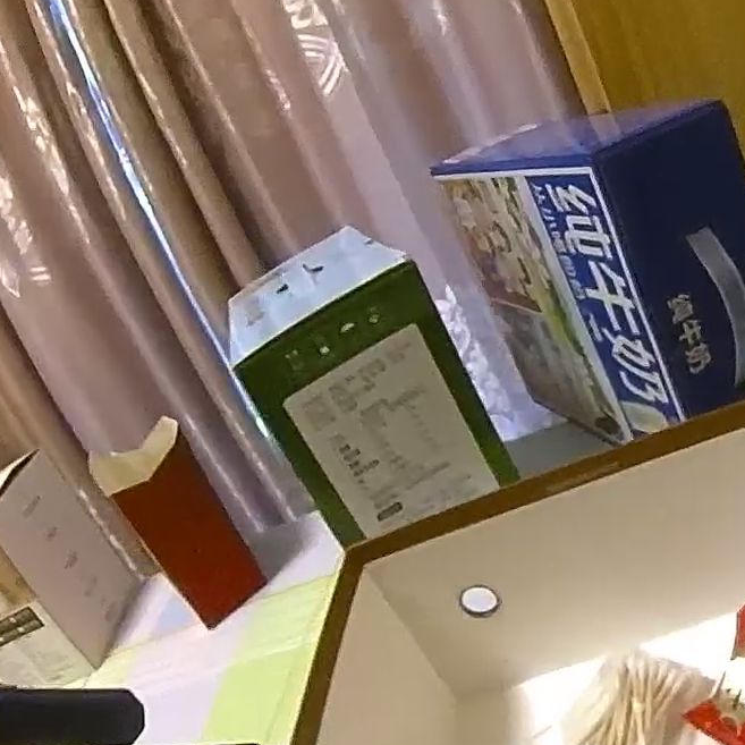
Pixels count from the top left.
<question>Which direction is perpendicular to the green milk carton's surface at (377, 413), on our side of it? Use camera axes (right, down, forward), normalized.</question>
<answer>(0.17, 0.23, -0.96)</answer>
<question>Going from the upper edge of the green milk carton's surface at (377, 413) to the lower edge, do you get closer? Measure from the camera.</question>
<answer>no</answer>
